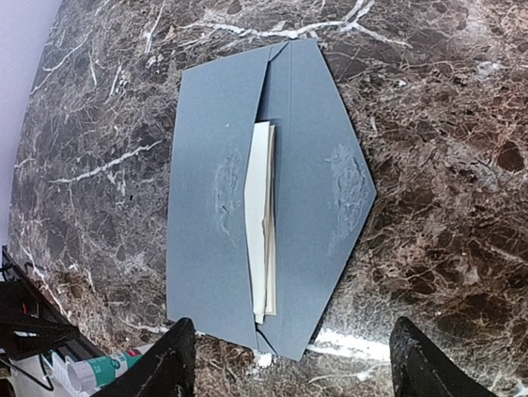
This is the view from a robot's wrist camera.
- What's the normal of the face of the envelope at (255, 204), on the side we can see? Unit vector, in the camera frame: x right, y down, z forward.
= x=-0.51, y=-0.08, z=-0.85
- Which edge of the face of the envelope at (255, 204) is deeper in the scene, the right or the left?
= The left edge
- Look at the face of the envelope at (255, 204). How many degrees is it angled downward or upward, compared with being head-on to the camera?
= Upward by 4°
